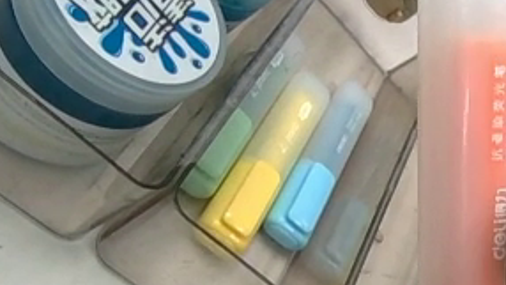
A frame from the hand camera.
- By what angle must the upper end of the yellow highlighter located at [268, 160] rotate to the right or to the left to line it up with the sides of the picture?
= turn it to the left by 30 deg
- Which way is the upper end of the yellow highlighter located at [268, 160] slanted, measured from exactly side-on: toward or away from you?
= away from me
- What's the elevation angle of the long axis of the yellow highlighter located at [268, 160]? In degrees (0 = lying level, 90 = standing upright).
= 4 deg
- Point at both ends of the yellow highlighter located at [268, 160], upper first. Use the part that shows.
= [316, 77] and [219, 244]
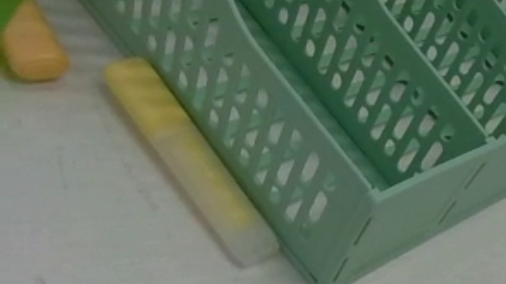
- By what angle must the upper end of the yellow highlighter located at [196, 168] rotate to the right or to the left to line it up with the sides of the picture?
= turn it to the right by 36 deg
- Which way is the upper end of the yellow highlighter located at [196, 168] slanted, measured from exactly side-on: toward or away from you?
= away from me
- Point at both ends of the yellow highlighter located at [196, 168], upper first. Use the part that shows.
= [119, 60] and [263, 261]
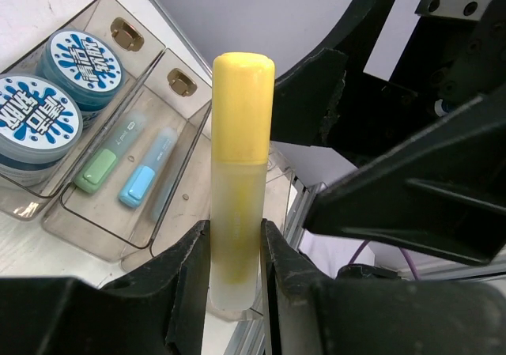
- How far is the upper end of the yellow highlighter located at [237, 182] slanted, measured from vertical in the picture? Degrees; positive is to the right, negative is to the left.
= 2
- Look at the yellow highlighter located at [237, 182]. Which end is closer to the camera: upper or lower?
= the upper end
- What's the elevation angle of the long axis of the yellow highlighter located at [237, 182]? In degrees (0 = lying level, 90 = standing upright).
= 36 deg
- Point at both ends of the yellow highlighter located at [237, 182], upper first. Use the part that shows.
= [242, 52] and [233, 309]
